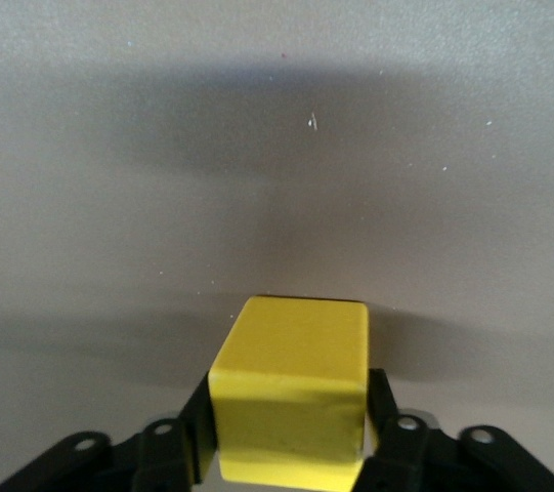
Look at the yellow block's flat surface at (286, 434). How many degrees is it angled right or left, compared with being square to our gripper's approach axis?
7 deg left
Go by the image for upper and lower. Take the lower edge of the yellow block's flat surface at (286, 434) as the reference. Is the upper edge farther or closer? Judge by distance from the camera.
Closer
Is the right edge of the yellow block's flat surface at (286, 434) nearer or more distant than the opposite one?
Nearer
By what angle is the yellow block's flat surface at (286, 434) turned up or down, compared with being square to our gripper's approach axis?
15 deg down
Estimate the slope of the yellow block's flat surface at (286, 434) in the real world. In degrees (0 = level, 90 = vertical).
1 deg
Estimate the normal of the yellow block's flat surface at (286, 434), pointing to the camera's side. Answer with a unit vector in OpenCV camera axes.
(-0.21, 0.36, -0.91)
